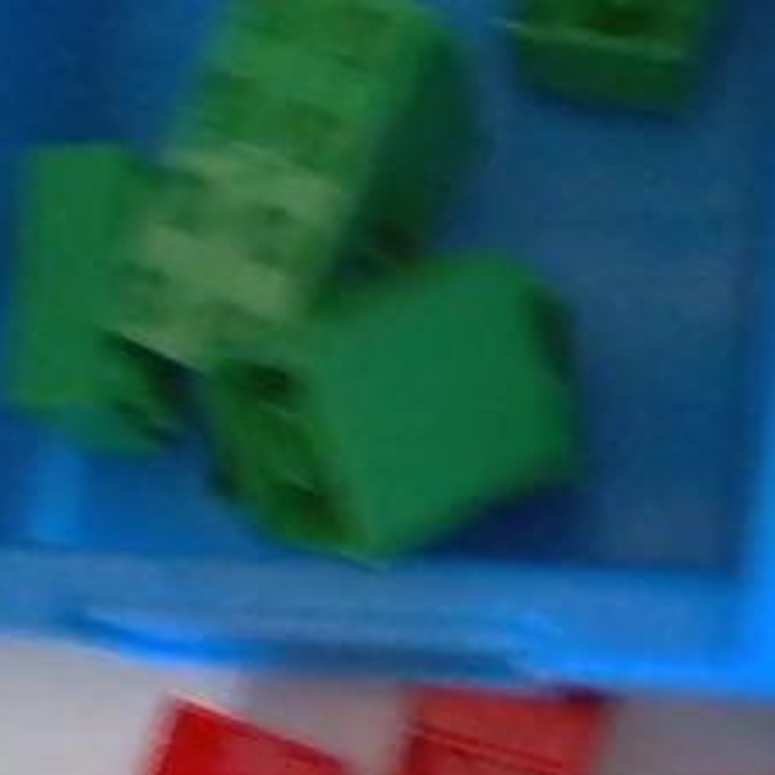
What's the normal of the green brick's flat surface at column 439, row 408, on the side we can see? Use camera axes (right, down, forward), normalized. [0.51, -0.12, -0.85]
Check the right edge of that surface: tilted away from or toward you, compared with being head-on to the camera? away
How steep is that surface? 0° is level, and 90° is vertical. 42 degrees
